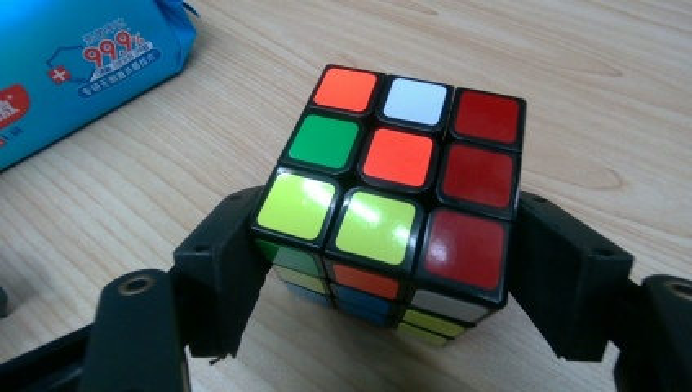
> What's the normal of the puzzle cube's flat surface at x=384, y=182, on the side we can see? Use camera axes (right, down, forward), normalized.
[-0.08, -0.46, -0.88]
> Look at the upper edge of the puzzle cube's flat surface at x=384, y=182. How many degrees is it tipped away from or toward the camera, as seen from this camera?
Away by 30°.
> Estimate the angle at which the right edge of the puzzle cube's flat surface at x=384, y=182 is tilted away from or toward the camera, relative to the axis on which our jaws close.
Toward by 5°.
